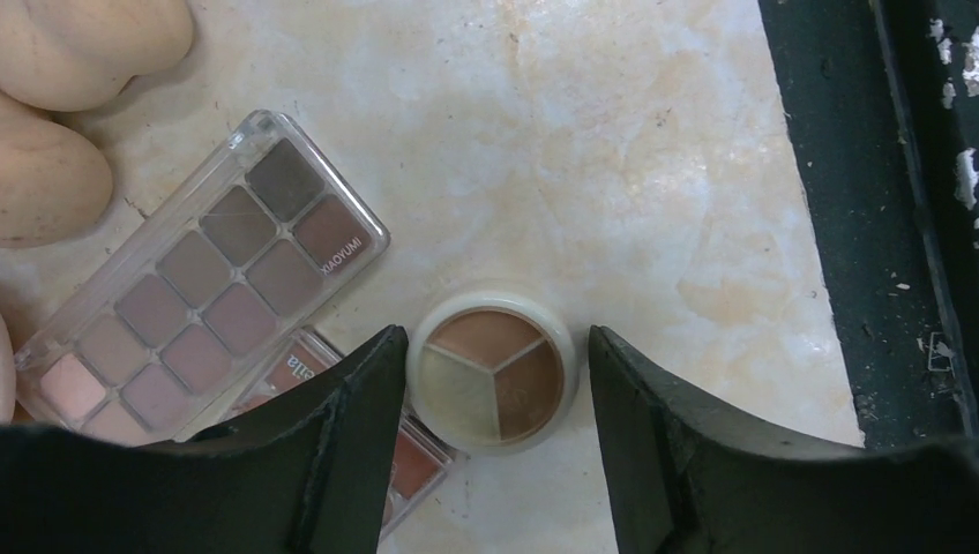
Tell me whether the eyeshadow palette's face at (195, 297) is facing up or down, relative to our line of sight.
down
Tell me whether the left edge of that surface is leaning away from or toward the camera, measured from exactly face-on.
away from the camera
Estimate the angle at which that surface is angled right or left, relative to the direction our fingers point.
7° left
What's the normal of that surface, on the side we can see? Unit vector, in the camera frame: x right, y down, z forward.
x=-0.12, y=0.19, z=-0.97
